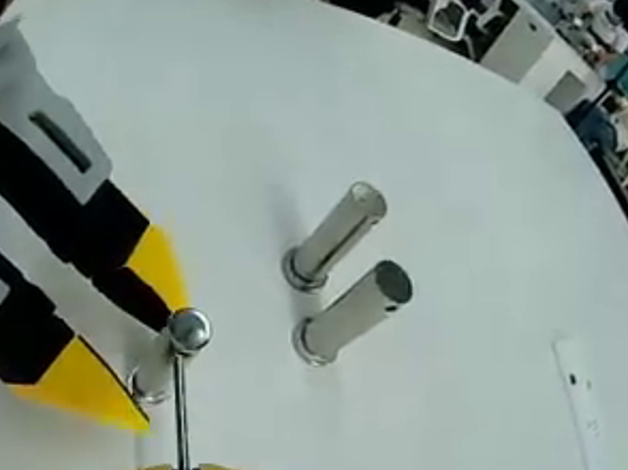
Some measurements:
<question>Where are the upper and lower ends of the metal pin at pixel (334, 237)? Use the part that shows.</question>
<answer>(378, 190) and (290, 283)</answer>
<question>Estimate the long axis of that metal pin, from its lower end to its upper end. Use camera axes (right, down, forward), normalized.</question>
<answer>x=0.50, y=-0.55, z=-0.67</answer>
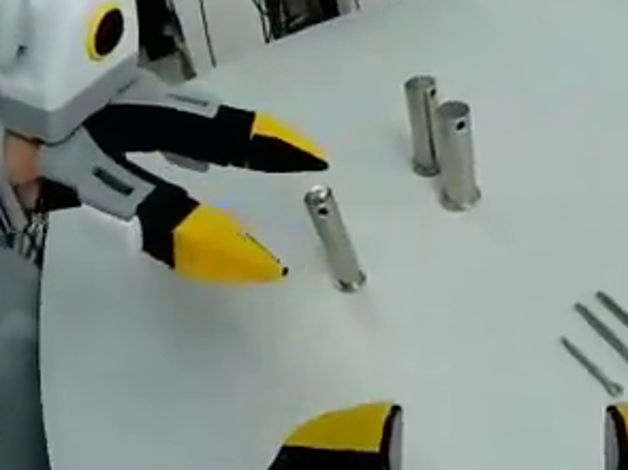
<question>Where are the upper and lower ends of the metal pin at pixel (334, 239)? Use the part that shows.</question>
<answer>(315, 186) and (354, 291)</answer>
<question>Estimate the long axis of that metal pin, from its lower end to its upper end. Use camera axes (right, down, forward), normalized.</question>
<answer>x=-0.28, y=-0.69, z=-0.66</answer>
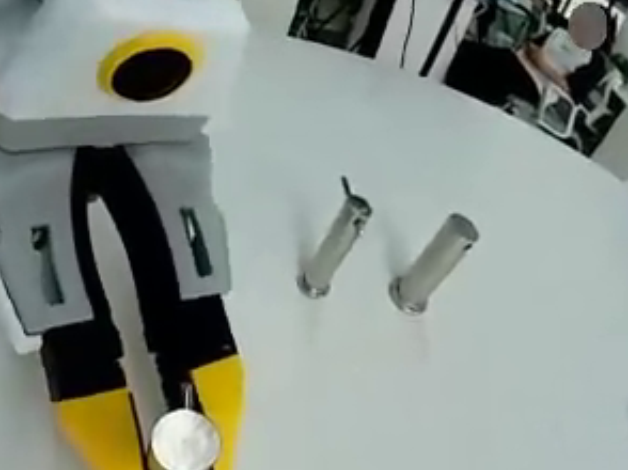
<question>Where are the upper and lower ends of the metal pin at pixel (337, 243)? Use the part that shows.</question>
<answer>(367, 192) and (305, 294)</answer>
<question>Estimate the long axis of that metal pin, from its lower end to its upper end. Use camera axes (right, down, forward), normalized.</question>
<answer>x=0.37, y=-0.66, z=-0.65</answer>
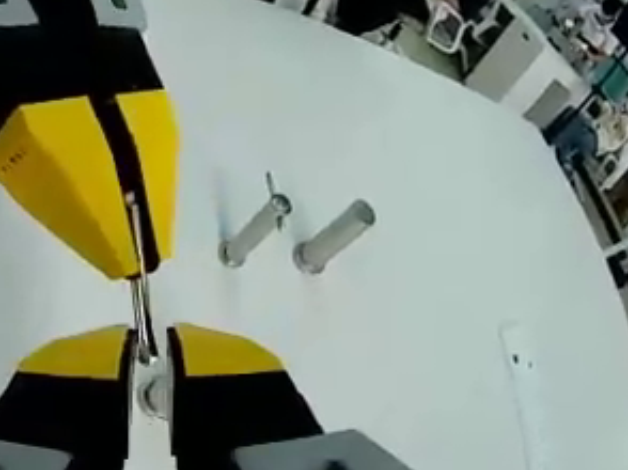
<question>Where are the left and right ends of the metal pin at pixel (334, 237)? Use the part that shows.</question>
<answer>(298, 267) and (370, 206)</answer>
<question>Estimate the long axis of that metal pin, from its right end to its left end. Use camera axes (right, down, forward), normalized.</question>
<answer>x=-0.58, y=0.50, z=0.64</answer>
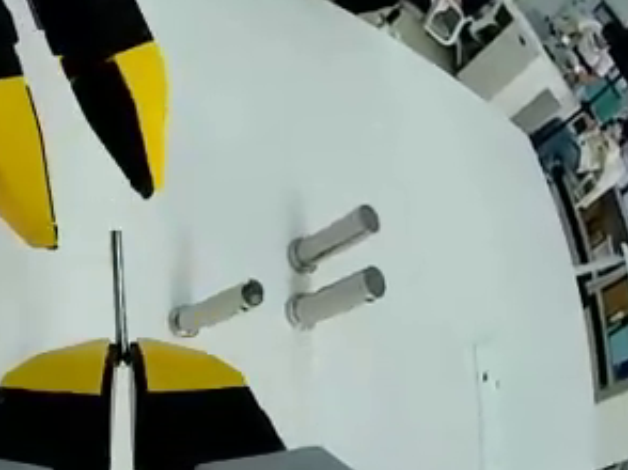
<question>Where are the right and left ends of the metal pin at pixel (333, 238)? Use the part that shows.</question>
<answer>(376, 214) and (289, 262)</answer>
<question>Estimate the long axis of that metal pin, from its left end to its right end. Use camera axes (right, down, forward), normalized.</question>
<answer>x=0.68, y=-0.37, z=-0.63</answer>
